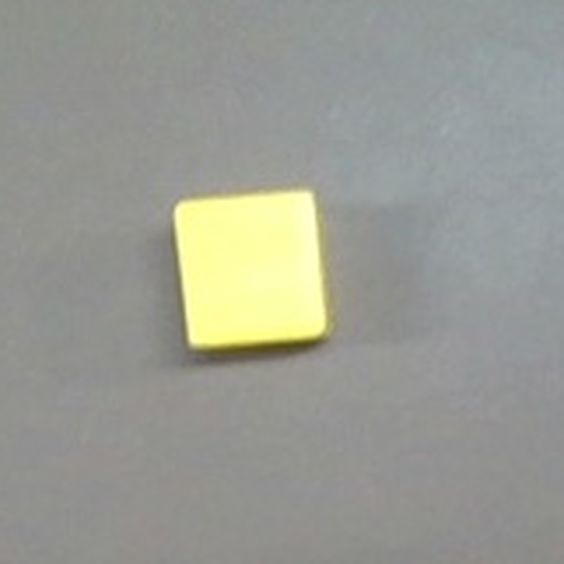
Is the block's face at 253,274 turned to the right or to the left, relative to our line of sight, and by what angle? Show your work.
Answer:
Normal (right, down, forward): x=-0.06, y=0.07, z=-1.00
Result: 4 deg to the left
